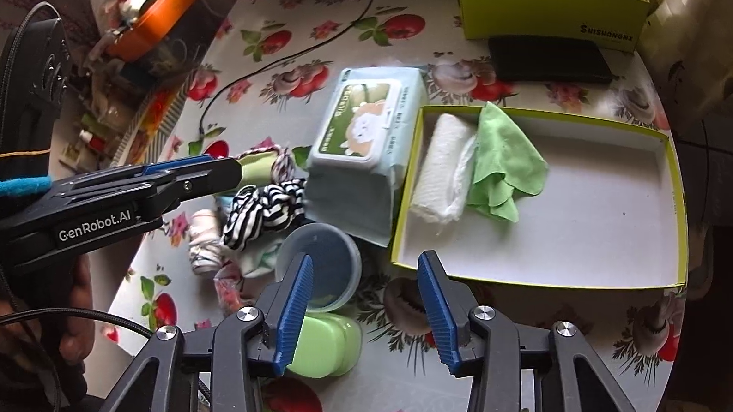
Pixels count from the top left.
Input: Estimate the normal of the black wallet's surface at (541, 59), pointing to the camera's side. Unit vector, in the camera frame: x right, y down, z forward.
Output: x=-0.32, y=-0.32, z=-0.89
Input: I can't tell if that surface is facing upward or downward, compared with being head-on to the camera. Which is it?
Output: up
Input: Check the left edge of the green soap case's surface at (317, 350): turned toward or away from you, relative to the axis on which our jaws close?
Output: away
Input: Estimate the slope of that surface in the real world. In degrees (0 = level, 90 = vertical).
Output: 3 deg
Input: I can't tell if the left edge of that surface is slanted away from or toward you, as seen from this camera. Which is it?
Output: away
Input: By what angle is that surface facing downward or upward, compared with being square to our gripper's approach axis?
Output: up by 38 deg
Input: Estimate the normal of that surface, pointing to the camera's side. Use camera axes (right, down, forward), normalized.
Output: x=-0.27, y=-0.32, z=-0.91
